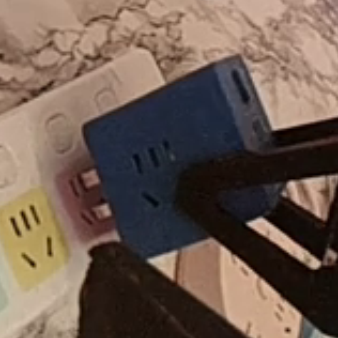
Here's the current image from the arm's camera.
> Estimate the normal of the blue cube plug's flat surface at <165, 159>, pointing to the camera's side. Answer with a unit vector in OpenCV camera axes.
(-0.26, 0.17, -0.95)
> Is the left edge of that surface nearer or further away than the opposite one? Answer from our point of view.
further away
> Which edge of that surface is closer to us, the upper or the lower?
upper
